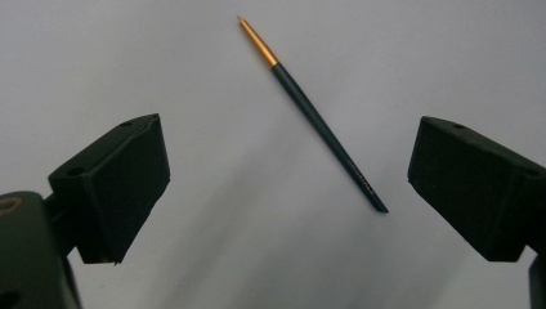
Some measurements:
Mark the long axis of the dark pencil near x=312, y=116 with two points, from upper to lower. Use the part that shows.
x=239, y=17 and x=384, y=213
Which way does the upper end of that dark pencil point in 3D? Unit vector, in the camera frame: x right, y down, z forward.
[-0.58, -0.81, 0.07]
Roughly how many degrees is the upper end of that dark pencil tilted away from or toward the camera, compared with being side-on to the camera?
6 degrees away.
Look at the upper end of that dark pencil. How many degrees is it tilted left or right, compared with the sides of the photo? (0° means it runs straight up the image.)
37 degrees left.
